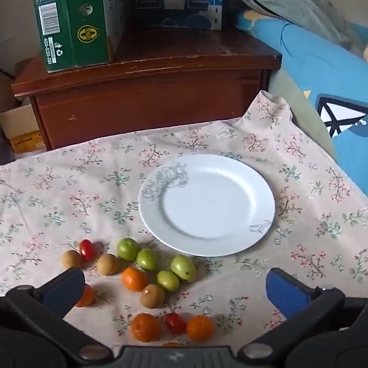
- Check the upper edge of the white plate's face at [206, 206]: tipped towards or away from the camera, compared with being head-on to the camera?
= Away from the camera.
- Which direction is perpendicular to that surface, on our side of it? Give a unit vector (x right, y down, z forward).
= [0.00, -0.71, -0.70]
